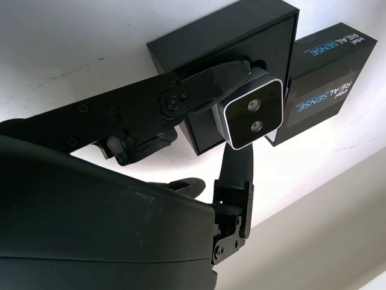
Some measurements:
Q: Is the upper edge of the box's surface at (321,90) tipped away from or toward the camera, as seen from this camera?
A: toward
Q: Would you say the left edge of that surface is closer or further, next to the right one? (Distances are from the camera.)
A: closer
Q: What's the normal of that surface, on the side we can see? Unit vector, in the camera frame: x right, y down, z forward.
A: x=0.45, y=0.70, z=-0.56
